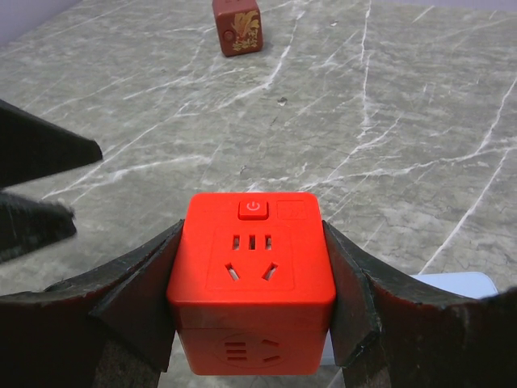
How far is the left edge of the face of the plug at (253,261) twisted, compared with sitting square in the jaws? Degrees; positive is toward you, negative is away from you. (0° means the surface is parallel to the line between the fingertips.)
0
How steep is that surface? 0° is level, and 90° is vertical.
13°.
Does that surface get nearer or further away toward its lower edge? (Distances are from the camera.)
Nearer.
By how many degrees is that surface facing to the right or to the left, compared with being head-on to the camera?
2° left.
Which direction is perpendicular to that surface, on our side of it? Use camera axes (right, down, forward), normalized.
x=-0.02, y=-0.76, z=-0.64
